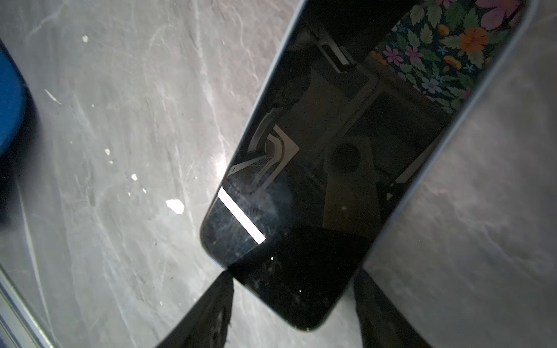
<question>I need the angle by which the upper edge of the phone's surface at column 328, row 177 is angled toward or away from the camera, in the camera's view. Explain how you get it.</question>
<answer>Normal (right, down, forward): x=-0.26, y=0.07, z=-0.96
Result: toward the camera by 5 degrees</answer>
